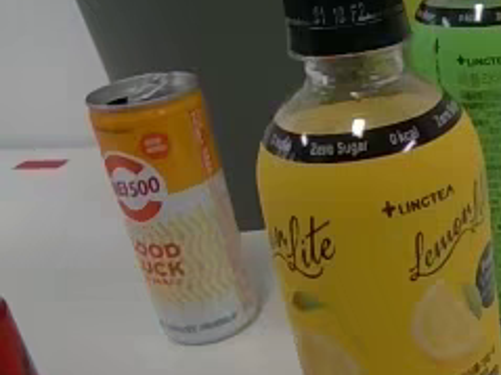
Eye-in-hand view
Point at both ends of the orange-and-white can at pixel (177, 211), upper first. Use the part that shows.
(137, 75) and (215, 340)
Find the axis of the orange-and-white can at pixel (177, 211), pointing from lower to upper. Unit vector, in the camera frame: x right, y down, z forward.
[-0.21, -0.91, -0.35]
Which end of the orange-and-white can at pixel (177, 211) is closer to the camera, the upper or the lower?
upper
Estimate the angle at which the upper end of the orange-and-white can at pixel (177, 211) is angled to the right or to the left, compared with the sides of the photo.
16 deg left
